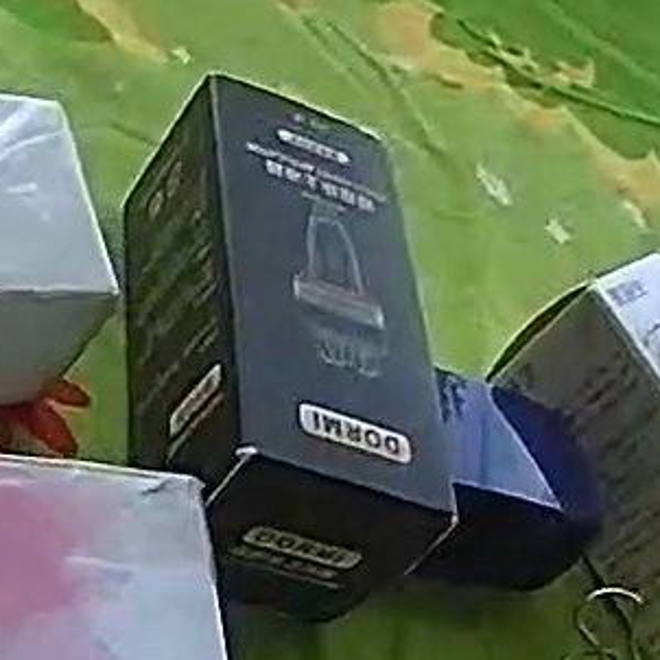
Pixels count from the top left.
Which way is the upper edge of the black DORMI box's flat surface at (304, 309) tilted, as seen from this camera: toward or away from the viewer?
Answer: away from the viewer
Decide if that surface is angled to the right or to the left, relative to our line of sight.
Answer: to the right
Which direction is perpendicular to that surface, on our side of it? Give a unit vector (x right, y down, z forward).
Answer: (0.53, -0.58, -0.63)
